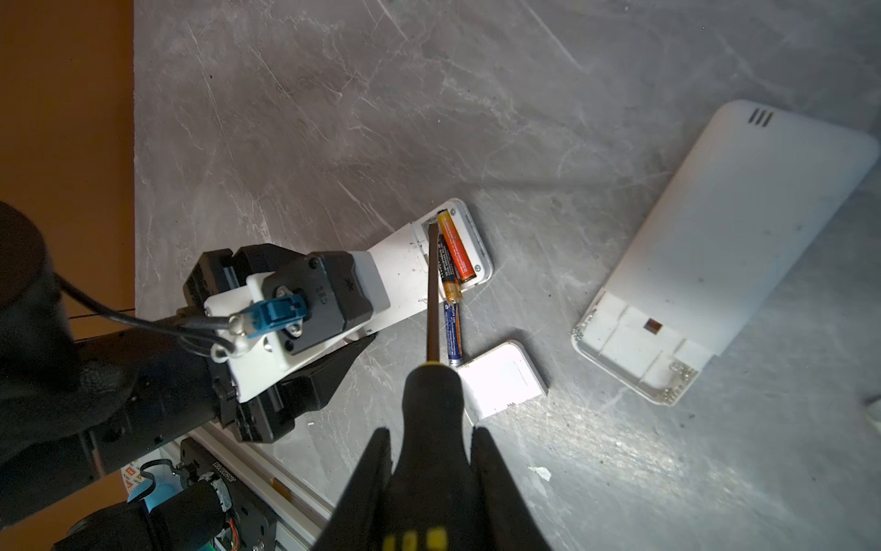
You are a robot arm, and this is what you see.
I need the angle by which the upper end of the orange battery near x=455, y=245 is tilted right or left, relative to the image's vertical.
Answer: left by 22 degrees
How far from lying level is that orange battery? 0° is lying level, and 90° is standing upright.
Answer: 1 degree
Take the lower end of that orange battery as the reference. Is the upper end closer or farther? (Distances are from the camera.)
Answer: farther
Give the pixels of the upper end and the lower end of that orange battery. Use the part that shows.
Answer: x=441, y=211 and x=469, y=279
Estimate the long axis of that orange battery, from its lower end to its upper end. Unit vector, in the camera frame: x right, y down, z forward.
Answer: [-0.39, -0.92, 0.10]
